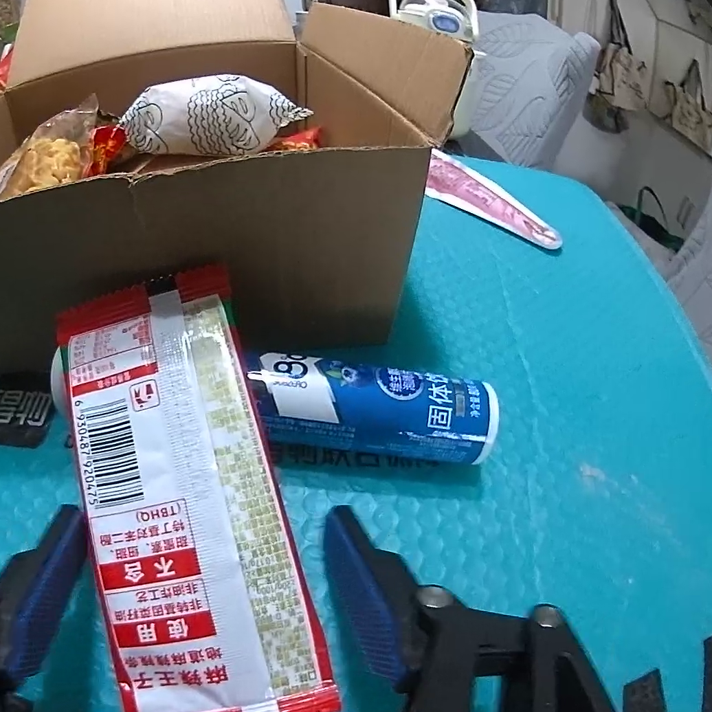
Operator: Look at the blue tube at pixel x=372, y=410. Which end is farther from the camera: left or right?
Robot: The right end
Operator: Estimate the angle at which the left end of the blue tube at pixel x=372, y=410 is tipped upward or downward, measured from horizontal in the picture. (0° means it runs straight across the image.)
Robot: Upward by 8°
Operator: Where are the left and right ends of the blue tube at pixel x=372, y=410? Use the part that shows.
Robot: x=245, y=392 and x=498, y=428
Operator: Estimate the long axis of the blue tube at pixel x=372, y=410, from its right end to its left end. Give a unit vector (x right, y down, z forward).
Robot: [-0.98, -0.14, -0.14]
